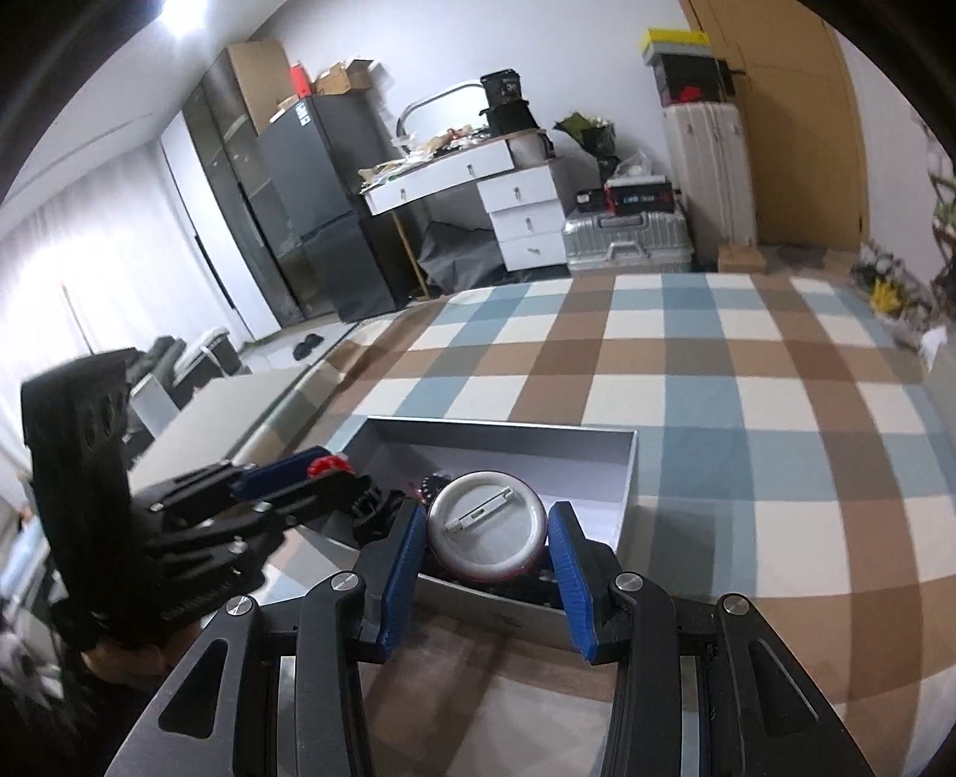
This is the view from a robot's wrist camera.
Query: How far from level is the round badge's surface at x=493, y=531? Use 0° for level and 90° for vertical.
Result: 18 deg
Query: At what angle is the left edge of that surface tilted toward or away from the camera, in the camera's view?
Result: away by 3 deg
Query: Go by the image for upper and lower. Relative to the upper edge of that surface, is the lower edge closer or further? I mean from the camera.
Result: closer
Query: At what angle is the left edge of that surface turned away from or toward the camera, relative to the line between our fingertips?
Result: away by 4 deg
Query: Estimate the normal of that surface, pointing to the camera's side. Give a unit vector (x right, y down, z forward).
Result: x=-0.09, y=-0.68, z=-0.73
